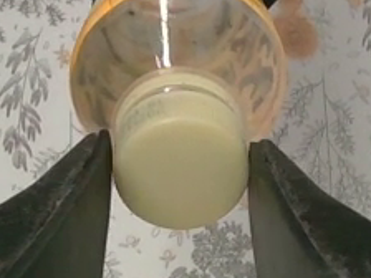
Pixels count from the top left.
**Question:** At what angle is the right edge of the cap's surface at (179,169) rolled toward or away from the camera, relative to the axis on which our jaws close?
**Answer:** 0 degrees

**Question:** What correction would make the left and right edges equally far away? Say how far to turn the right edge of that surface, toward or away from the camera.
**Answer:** turn it away from the camera by 1 degree

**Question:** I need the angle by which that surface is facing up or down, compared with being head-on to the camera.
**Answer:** down by 31 degrees

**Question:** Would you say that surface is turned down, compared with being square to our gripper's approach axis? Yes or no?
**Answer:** no

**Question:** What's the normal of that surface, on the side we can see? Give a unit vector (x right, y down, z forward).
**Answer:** x=0.00, y=0.47, z=-0.88

